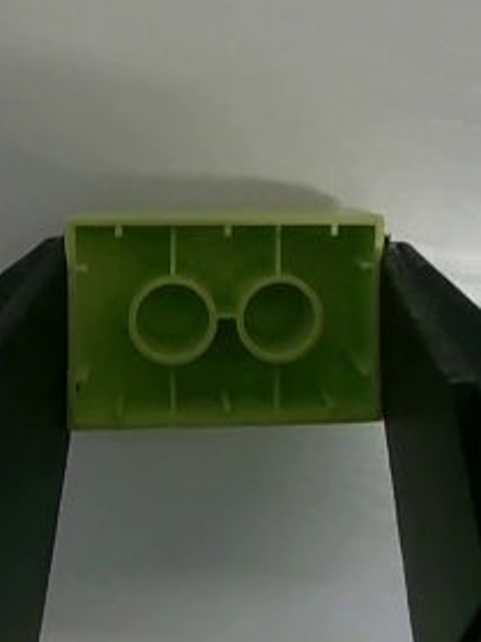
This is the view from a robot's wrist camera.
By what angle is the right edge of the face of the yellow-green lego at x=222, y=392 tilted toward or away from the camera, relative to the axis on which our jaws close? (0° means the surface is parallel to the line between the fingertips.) Away from the camera by 6°.
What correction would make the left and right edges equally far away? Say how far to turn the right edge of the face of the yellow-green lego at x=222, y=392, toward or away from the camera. Turn it toward the camera by 3°.
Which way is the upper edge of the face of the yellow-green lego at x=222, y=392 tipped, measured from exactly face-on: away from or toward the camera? Toward the camera.
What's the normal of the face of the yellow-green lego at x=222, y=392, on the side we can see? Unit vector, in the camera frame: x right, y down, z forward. (0.08, 0.11, -0.99)
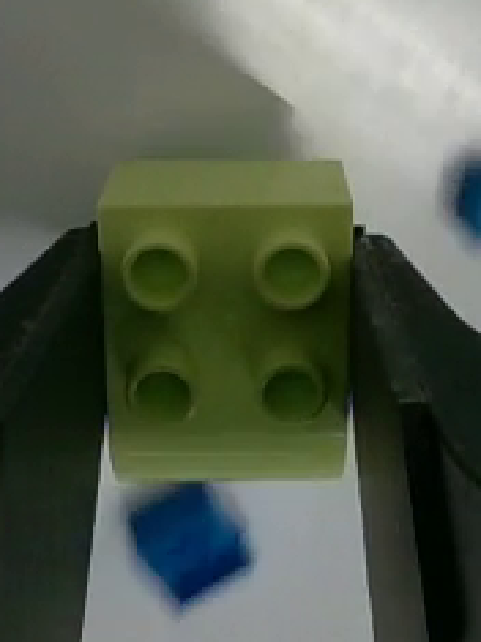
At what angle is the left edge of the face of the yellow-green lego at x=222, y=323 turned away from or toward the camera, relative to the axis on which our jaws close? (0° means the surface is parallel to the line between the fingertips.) Toward the camera by 1°.
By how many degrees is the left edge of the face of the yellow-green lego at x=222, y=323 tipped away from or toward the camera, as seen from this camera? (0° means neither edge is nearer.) Away from the camera by 2°.
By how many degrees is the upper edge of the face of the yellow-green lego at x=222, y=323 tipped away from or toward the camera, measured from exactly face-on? Toward the camera by 27°.
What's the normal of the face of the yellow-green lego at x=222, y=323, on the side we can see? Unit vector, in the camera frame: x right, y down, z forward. (-0.01, 0.44, -0.90)
